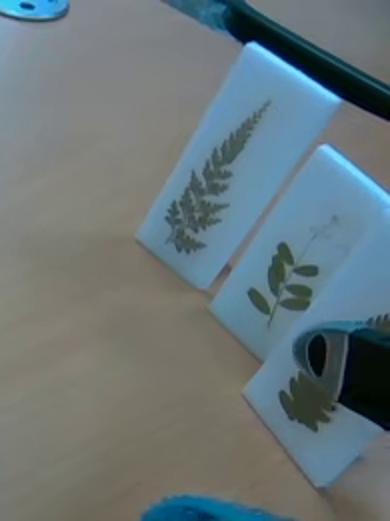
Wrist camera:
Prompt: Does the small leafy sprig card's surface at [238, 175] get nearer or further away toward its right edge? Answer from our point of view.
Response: nearer

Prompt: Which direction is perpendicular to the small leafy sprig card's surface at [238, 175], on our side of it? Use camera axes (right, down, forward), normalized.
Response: (-0.51, 0.18, -0.84)

